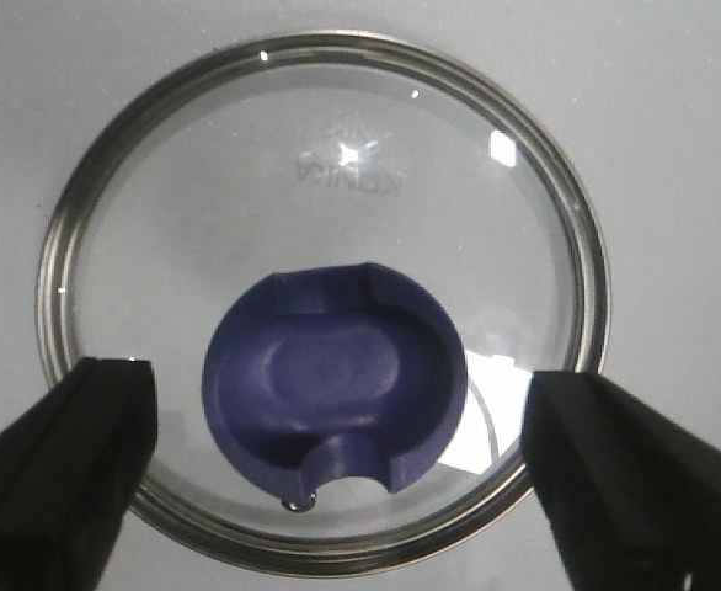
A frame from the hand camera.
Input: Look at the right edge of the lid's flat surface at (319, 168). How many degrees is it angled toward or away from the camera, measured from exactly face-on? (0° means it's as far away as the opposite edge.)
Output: 0 deg
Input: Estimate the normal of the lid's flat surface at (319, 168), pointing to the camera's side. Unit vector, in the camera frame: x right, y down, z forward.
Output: (0.07, 0.25, -0.97)
